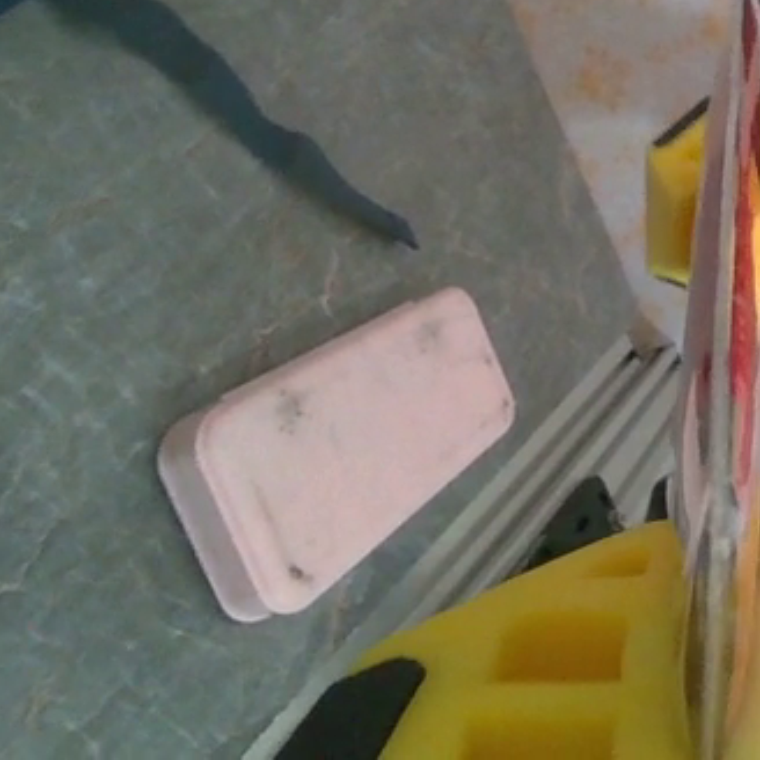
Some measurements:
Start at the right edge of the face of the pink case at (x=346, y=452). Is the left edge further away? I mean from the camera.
no

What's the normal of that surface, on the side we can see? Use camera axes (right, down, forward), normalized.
x=0.71, y=-0.21, z=-0.67

